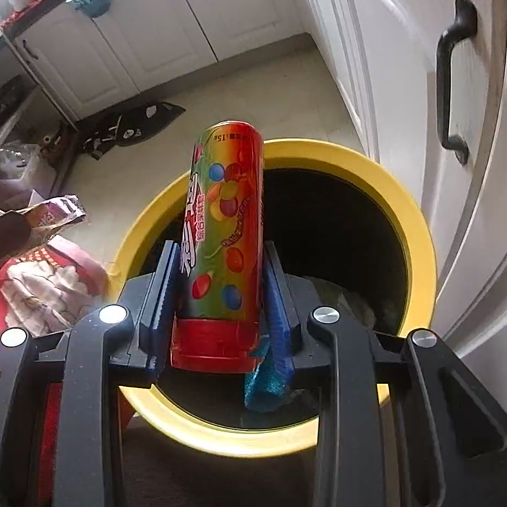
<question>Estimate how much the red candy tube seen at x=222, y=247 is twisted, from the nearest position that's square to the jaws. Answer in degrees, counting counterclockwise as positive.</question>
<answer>-4</answer>
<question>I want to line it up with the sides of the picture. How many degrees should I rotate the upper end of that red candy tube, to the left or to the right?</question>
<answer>Turn it 3 deg left</answer>
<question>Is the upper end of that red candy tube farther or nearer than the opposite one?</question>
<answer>Farther</answer>
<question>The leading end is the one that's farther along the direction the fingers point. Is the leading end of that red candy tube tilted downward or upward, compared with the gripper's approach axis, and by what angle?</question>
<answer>48 deg up</answer>
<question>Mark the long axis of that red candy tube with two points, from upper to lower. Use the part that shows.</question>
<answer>x=229, y=120 and x=215, y=373</answer>
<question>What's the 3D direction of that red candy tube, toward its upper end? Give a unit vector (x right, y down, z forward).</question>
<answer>[0.02, -0.98, 0.22]</answer>
